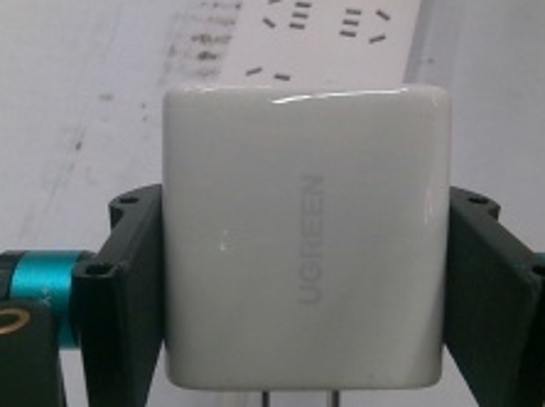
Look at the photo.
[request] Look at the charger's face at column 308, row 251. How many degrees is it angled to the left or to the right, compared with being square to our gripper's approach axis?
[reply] to the left by 1 deg
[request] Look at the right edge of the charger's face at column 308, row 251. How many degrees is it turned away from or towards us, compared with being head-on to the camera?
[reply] away from us by 5 deg
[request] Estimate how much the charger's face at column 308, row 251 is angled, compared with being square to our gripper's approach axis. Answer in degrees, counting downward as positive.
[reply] -13
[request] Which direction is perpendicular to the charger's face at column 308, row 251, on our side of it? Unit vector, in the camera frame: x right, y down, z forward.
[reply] x=0.02, y=0.04, z=-1.00
